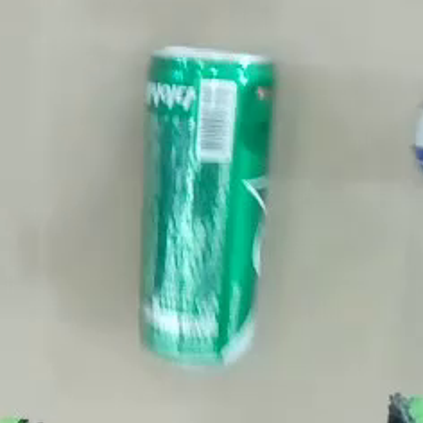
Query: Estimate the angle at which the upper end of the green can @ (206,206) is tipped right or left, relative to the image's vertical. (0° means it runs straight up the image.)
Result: 1 degree right
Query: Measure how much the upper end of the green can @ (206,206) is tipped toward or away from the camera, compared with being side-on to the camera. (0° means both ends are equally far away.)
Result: 18 degrees toward
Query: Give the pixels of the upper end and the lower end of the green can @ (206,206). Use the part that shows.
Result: (210,48) and (203,363)
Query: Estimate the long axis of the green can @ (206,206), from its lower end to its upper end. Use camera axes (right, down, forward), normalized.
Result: [0.02, -0.95, -0.30]
